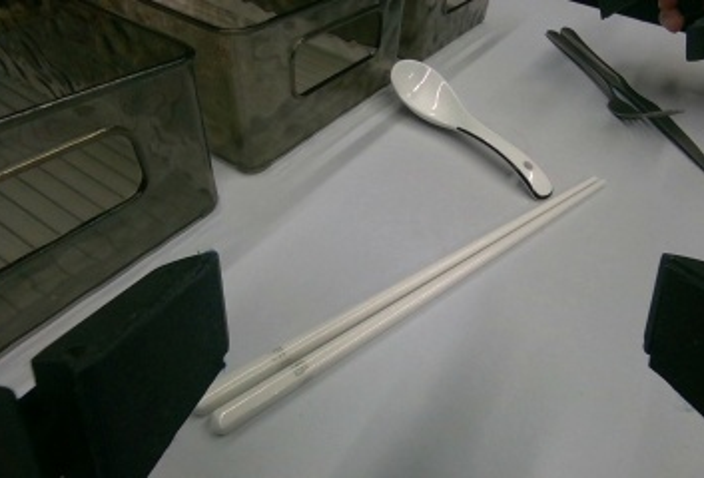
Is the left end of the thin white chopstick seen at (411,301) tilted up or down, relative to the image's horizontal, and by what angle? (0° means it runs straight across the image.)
33 degrees down
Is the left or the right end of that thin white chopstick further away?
right
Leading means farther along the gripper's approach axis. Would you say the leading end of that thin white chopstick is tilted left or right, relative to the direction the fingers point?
right
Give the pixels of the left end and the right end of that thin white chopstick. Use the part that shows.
(211,429) and (600,178)
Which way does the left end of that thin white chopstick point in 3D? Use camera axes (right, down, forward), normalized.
x=-0.81, y=0.41, z=-0.43
